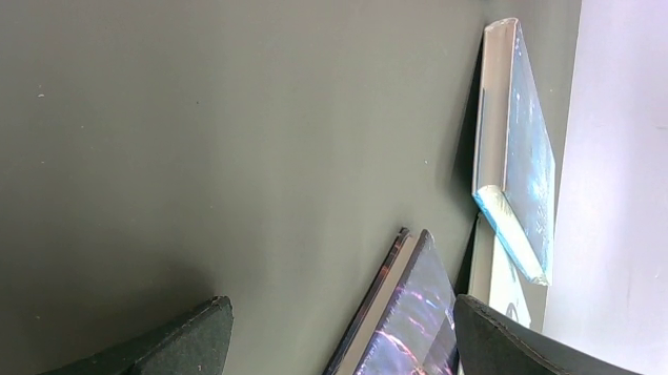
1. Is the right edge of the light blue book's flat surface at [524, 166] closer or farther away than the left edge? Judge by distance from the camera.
farther away
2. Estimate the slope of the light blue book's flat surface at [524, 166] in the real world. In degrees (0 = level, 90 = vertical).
7°
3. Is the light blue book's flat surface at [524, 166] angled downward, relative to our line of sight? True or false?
false
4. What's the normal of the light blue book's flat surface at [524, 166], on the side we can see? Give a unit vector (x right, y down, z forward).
[0.80, -0.09, -0.59]
